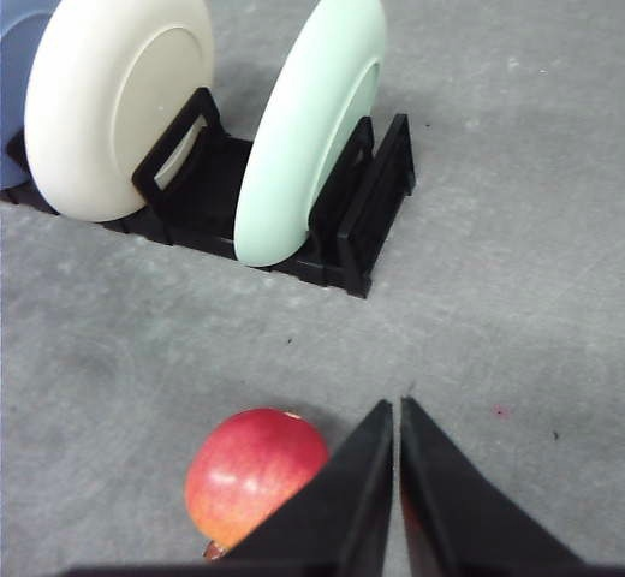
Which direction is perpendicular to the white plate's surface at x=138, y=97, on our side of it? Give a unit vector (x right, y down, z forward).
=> (0.91, 0.40, -0.13)
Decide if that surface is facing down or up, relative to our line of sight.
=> down
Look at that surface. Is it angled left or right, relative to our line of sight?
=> right
